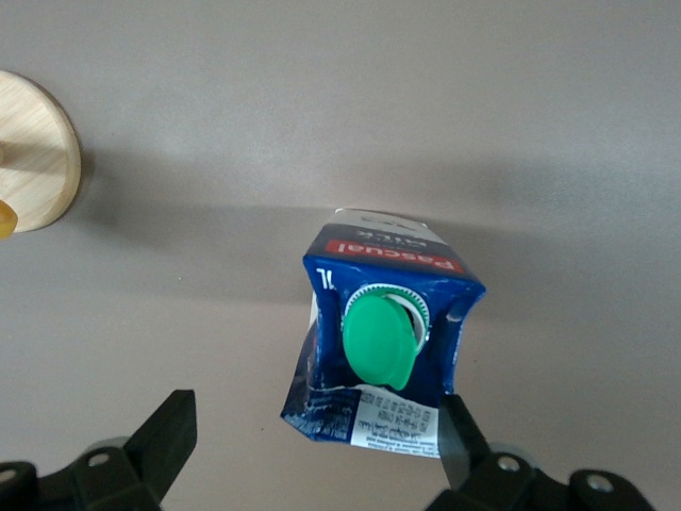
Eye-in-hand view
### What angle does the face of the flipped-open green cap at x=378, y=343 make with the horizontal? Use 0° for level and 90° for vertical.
34 degrees.

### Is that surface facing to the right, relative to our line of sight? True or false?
False.

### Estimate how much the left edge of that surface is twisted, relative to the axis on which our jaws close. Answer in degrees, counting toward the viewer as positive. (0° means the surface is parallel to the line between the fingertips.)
-34

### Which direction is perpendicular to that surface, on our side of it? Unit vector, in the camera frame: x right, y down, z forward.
(-0.57, -0.03, -0.82)

